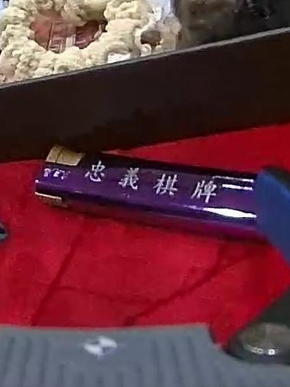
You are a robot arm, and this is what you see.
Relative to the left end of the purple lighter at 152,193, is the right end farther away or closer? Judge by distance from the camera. Closer
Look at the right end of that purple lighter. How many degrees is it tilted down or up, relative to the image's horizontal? Down by 9°
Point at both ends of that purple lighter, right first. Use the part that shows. 270,208 and 36,173
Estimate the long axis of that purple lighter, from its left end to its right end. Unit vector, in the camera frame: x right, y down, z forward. x=0.89, y=0.14, z=-0.43
